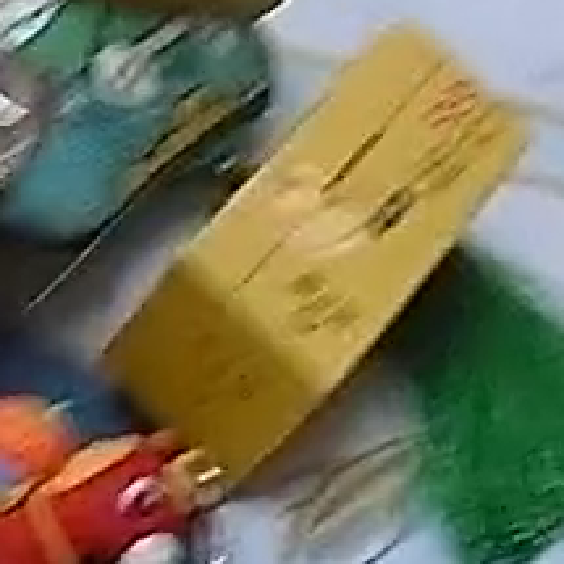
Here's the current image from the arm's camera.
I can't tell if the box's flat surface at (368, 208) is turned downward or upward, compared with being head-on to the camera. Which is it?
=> up
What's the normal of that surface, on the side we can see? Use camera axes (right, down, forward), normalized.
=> [0.39, -0.46, -0.80]
